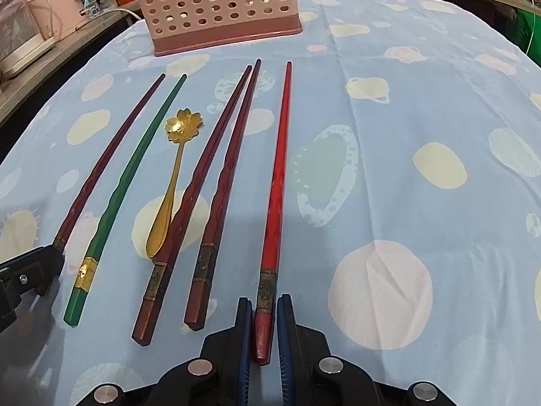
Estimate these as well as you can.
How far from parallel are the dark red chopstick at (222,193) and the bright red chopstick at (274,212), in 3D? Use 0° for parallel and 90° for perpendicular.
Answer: 0°.
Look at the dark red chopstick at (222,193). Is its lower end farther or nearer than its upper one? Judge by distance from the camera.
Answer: Nearer.
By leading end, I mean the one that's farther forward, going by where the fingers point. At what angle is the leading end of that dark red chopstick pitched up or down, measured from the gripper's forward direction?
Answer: 42° up.
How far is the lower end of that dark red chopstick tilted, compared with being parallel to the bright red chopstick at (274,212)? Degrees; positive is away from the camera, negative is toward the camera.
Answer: 0
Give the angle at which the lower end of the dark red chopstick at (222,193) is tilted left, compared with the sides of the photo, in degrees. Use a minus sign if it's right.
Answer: 14
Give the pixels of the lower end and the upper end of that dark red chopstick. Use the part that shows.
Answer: (192,329) and (259,59)
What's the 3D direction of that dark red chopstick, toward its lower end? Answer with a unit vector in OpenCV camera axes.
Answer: (-0.09, 0.78, -0.62)
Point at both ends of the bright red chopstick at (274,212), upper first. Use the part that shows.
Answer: (289,61) and (258,364)
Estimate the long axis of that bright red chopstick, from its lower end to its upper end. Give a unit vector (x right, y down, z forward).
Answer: (0.09, -0.78, 0.62)
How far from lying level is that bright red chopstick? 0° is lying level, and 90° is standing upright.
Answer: 0°.
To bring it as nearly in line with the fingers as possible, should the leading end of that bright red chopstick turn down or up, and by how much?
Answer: Turn it 42° down.
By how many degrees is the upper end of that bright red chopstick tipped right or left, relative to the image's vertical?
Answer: 6° right.
